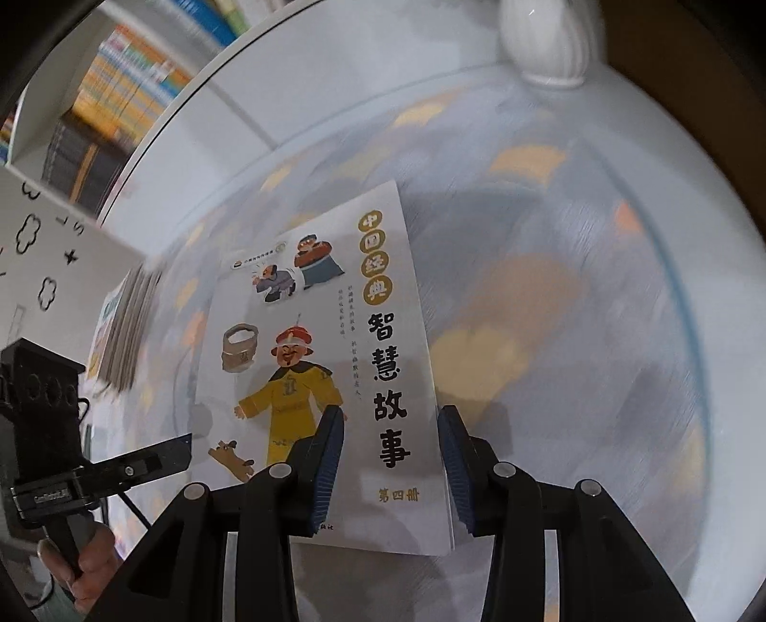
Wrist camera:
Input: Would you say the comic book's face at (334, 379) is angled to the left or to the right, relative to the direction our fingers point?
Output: left
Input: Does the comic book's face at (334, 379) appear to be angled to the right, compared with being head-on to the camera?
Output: no
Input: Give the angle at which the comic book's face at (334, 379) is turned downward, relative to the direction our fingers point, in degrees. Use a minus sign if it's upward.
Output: -39
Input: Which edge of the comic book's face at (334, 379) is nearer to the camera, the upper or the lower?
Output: lower
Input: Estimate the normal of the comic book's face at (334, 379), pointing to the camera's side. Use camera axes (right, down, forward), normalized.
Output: (-0.39, -0.45, -0.80)
